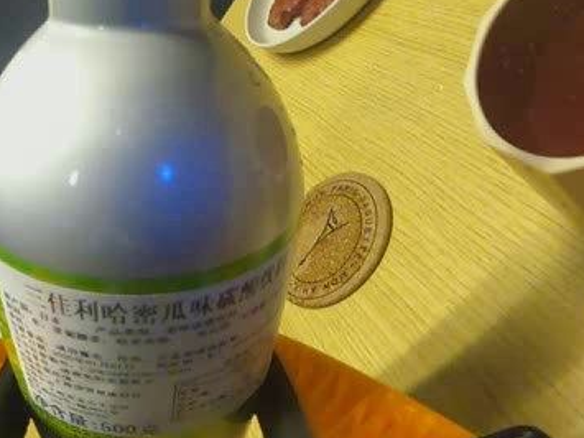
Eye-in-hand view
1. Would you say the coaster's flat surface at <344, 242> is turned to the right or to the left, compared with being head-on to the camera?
to the left
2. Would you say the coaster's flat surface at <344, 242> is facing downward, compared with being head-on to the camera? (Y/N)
N
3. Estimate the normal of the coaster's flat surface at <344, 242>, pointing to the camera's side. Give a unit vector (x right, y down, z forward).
[-0.69, -0.40, -0.61]
